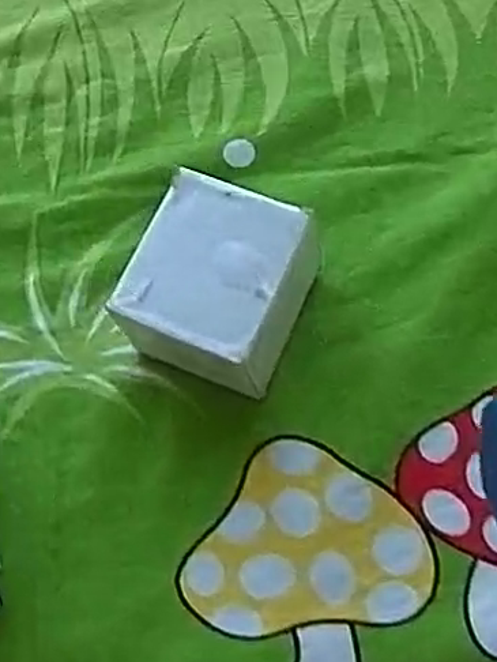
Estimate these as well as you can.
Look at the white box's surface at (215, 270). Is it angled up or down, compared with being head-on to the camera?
up
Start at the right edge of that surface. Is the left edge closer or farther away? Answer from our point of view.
farther away
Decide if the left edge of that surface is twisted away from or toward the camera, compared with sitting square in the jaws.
away from the camera
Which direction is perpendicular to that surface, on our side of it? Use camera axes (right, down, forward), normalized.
x=-0.15, y=-0.33, z=-0.93
